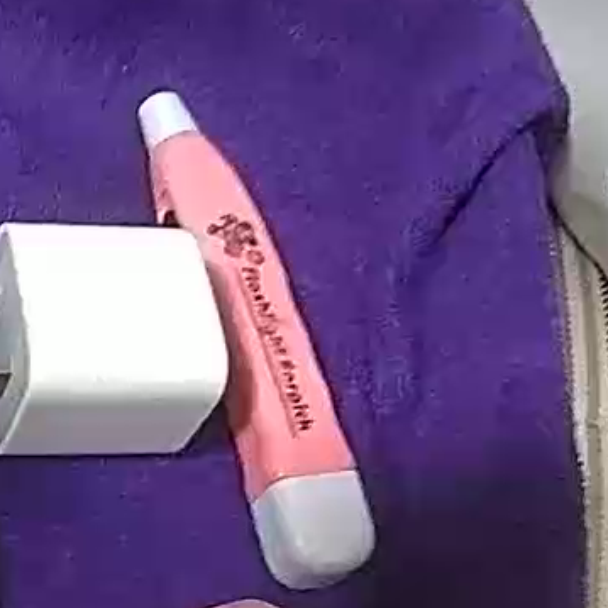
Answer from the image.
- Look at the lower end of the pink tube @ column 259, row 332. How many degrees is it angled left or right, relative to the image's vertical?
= 20° right
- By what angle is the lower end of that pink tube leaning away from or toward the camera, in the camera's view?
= 27° toward the camera
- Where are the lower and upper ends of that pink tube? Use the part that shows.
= column 336, row 580 and column 159, row 92
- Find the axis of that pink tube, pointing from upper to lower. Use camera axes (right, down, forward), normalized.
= (0.34, 0.83, -0.44)
